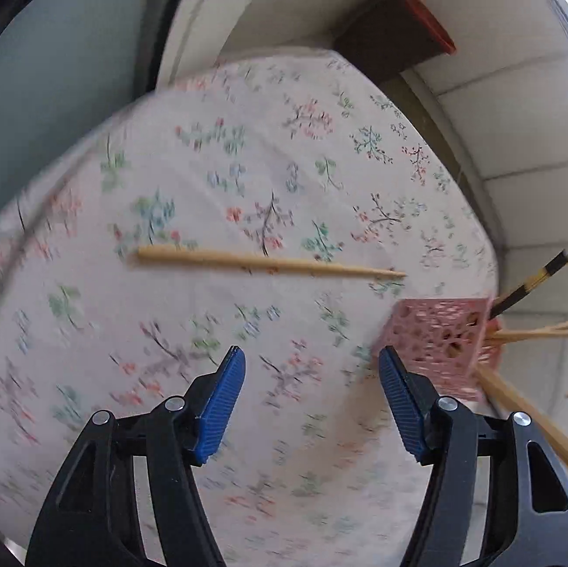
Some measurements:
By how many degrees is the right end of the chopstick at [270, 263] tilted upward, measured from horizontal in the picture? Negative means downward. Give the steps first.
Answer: Ends: right [405, 276]; left [136, 252]
Result: -5
